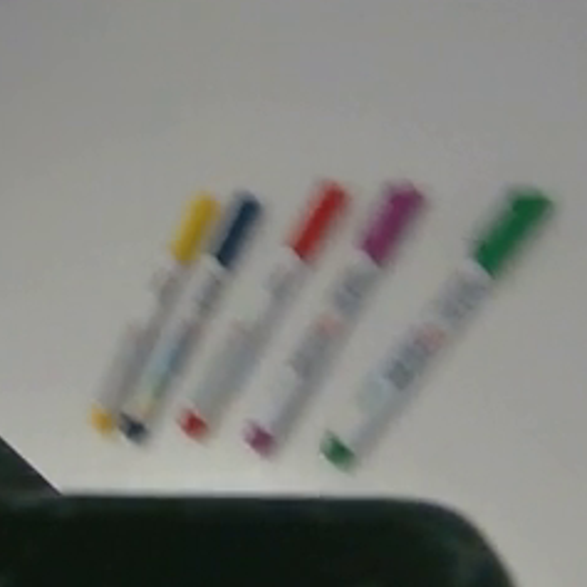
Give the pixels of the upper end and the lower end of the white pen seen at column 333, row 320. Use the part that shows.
column 412, row 184 and column 256, row 450

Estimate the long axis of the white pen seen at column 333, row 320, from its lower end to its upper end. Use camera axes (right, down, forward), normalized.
(0.47, -0.81, 0.36)

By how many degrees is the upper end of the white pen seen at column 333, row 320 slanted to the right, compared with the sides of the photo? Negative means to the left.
30

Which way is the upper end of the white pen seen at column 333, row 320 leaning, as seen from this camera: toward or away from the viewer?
Away

